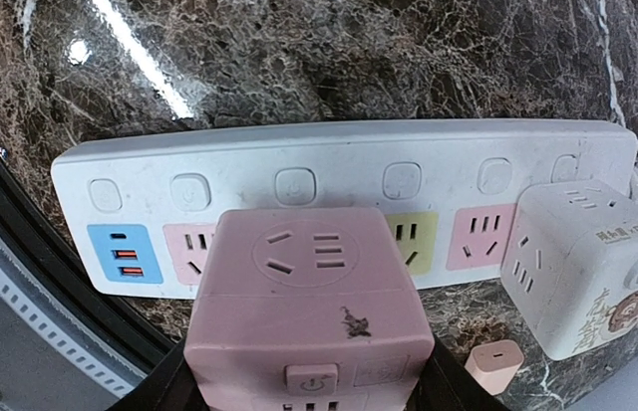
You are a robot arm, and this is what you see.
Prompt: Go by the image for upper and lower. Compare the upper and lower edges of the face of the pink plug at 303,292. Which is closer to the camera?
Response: The lower edge

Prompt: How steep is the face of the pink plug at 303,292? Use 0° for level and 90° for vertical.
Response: 84 deg

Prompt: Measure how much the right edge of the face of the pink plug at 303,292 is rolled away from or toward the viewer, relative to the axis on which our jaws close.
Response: Away from the viewer by 1 deg

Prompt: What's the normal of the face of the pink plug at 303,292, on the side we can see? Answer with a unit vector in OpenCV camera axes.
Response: (0.01, -0.84, -0.55)

